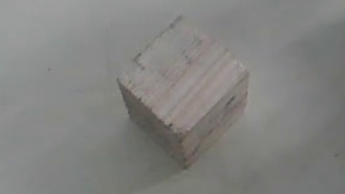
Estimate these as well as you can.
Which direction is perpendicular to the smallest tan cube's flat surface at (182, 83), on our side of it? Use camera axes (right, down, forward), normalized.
x=-0.07, y=-0.42, z=-0.90
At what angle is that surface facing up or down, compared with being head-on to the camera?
26° up
